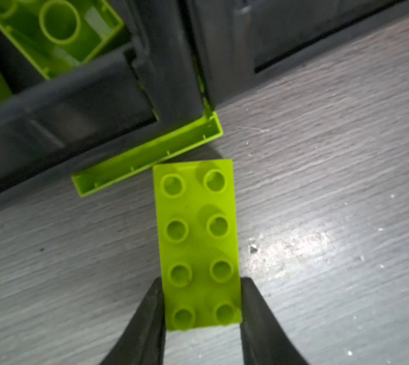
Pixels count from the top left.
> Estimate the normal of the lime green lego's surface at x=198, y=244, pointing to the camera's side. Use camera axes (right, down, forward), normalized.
x=0.04, y=0.06, z=-1.00
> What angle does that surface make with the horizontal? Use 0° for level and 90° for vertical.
6 degrees
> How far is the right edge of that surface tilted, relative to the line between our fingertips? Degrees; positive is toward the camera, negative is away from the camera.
-1
